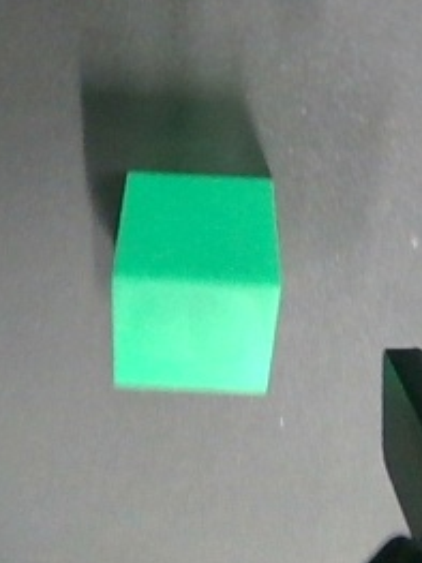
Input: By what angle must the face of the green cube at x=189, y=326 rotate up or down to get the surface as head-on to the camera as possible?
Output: turn it up by 43°
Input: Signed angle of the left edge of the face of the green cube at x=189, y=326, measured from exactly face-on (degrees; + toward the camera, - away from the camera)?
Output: -3
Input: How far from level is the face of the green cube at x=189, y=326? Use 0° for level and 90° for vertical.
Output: 6°
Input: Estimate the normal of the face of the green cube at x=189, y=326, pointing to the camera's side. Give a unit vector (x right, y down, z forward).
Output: (-0.01, 0.64, -0.77)
